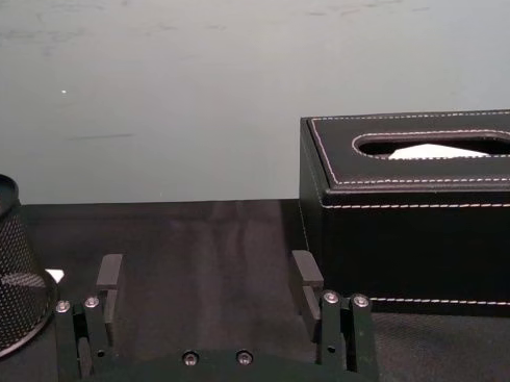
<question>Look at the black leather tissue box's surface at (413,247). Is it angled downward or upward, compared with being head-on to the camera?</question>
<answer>down</answer>
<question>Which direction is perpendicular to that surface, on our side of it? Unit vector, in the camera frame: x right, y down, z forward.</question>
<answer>[0.04, 0.53, -0.85]</answer>
